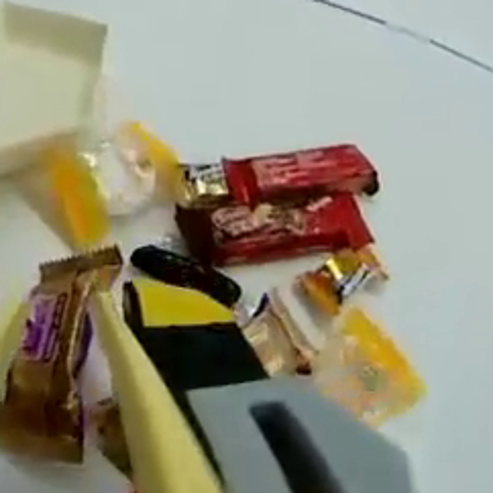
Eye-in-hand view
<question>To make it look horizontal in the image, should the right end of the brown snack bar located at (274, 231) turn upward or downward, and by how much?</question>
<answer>Turn it 5° downward.</answer>
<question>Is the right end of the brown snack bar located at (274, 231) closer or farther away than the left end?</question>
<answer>Farther away.</answer>
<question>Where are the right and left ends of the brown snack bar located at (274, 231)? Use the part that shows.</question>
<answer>(371, 219) and (175, 237)</answer>
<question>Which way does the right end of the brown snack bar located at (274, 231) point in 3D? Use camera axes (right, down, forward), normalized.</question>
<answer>(0.96, -0.05, 0.29)</answer>
